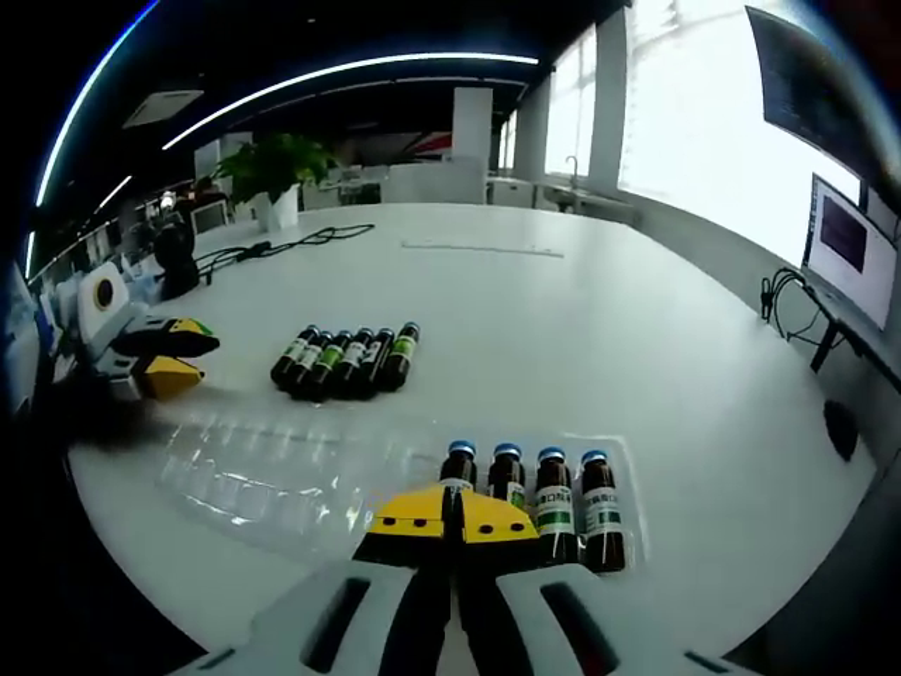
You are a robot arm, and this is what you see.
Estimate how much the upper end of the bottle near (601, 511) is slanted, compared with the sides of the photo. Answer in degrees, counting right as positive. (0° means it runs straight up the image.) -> -7
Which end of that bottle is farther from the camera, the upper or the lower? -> the upper end
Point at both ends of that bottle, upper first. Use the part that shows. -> (592, 450) and (607, 572)
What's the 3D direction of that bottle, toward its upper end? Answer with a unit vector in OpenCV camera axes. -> [0.18, -0.52, 0.83]
